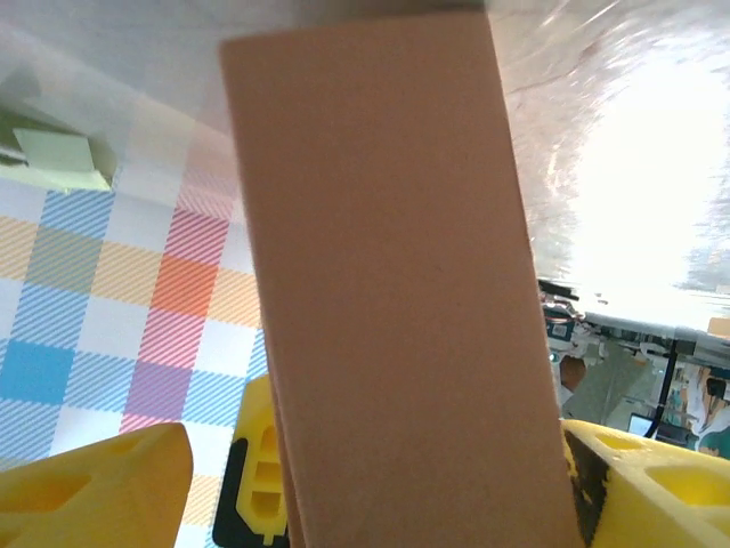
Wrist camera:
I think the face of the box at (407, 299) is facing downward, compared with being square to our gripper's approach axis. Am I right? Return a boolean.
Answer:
false
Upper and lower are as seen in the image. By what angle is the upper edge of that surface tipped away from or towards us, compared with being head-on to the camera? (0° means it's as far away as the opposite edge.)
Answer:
4 degrees towards us
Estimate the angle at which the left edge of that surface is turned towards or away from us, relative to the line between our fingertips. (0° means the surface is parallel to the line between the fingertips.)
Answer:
1 degree towards us
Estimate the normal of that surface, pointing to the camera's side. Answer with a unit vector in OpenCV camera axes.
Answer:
[0.02, 0.01, -1.00]
